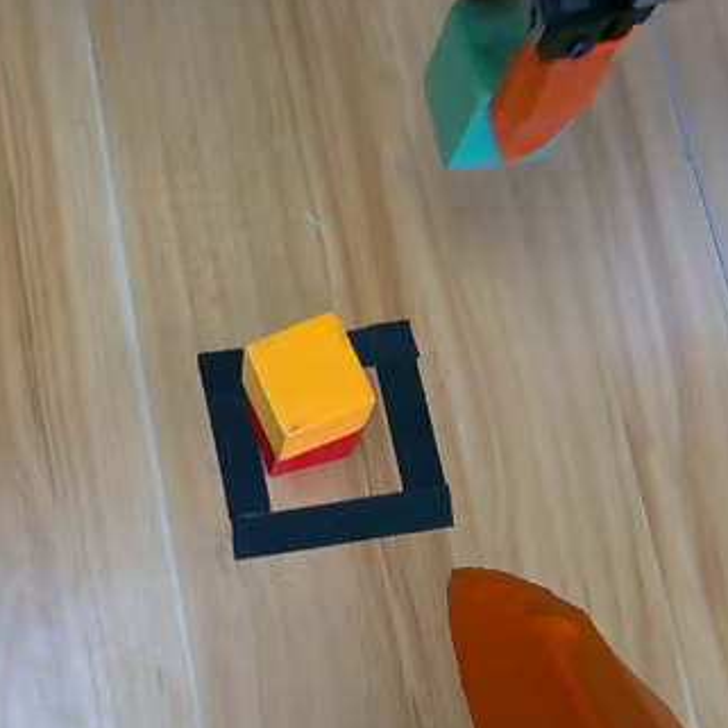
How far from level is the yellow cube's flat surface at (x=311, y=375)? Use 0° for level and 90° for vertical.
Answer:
1°
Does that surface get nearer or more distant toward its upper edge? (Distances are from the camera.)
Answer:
More distant
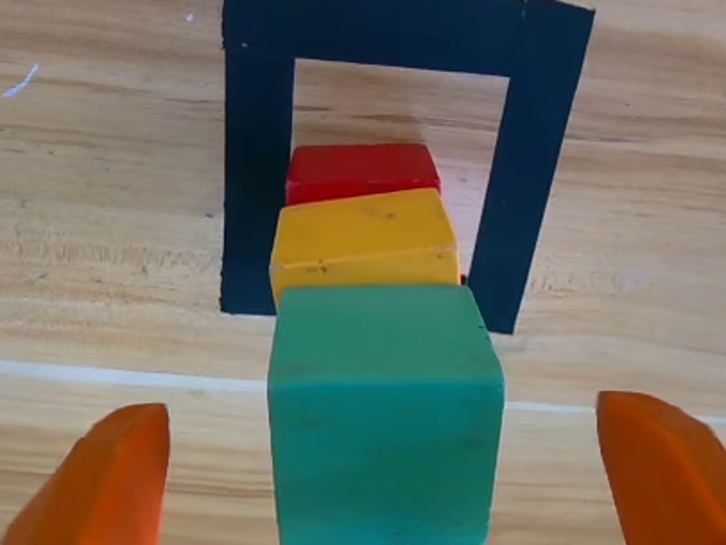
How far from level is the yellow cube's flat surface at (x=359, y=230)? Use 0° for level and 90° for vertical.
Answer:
84°
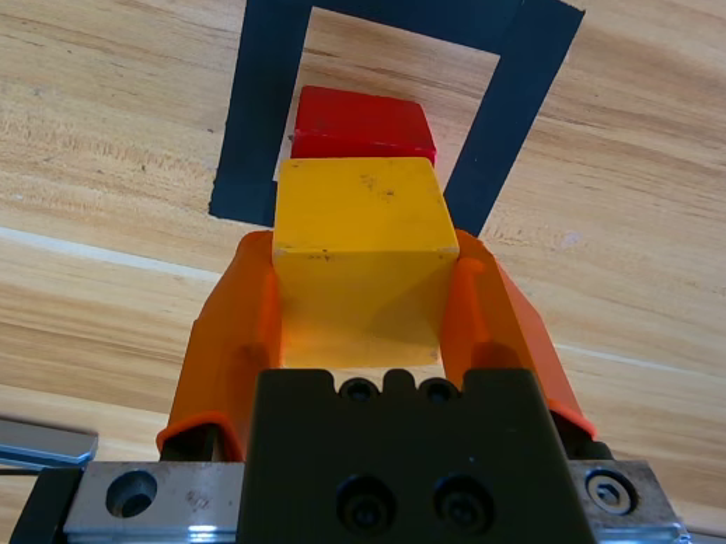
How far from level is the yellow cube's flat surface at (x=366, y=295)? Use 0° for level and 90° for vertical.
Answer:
7°
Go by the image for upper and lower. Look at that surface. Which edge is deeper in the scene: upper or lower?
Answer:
The lower edge
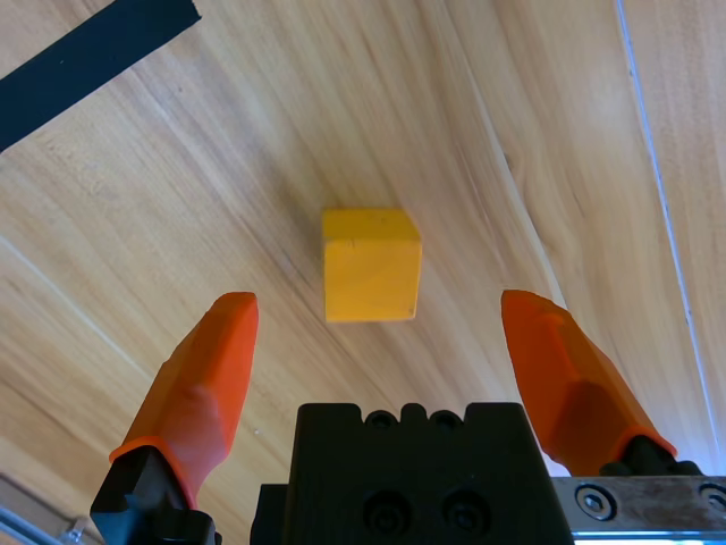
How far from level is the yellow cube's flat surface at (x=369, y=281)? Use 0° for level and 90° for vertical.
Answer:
1°
